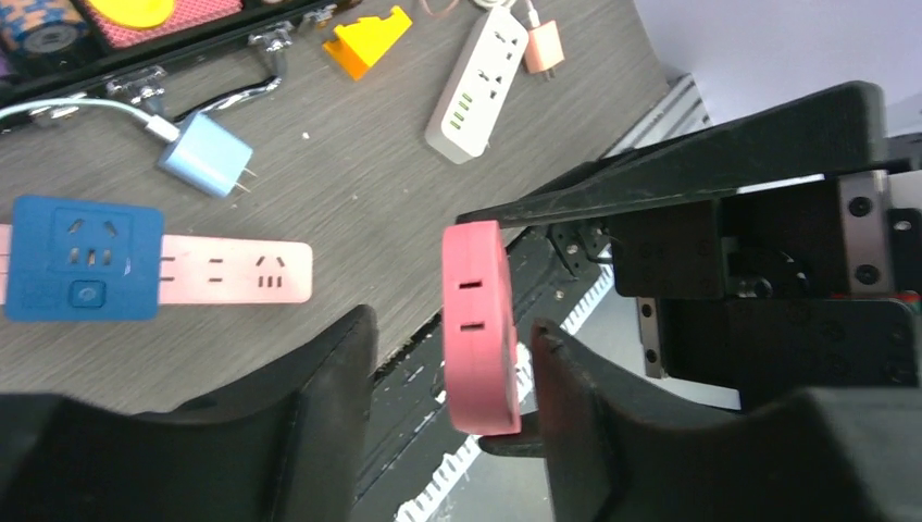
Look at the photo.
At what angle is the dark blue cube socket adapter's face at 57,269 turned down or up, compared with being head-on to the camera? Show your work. Normal (right, down, forward): [0.57, -0.06, -0.82]
Result: up by 3 deg
